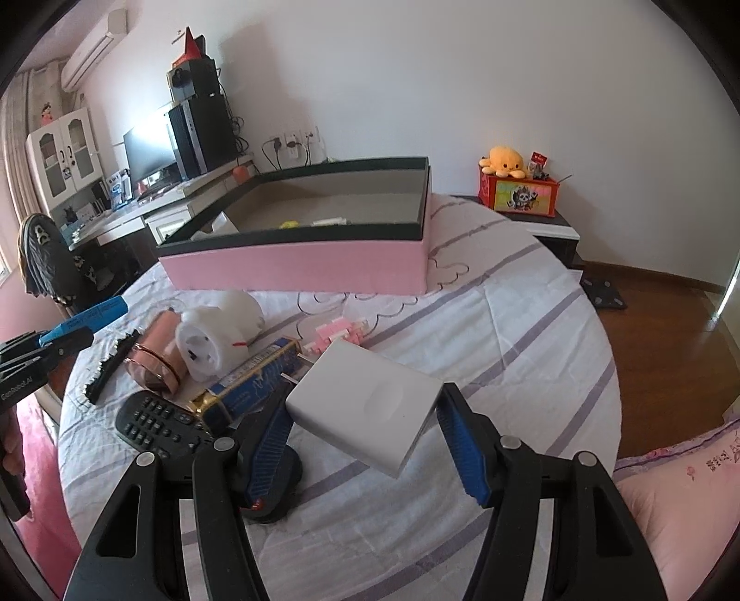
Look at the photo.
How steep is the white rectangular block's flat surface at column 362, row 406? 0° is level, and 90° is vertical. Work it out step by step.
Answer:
Normal (right, down, forward): (-0.05, -0.71, -0.70)
Up: (-0.12, -0.77, -0.62)
Result: 7 degrees
